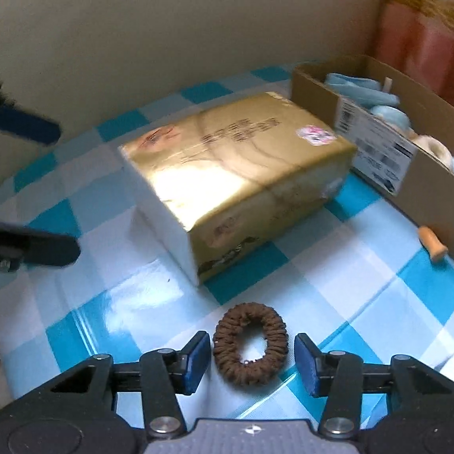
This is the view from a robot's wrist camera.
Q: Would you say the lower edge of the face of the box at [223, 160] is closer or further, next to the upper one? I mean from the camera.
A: Closer
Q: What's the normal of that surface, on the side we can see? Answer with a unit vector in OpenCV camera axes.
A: (-0.02, -0.59, -0.80)
